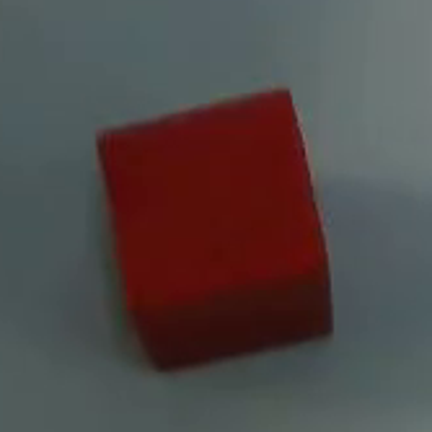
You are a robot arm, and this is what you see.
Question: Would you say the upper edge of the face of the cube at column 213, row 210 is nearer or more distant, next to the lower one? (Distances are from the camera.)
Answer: more distant

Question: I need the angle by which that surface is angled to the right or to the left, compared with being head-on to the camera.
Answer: left by 6 degrees

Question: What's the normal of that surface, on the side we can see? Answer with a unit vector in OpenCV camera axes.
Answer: (-0.10, -0.46, -0.88)

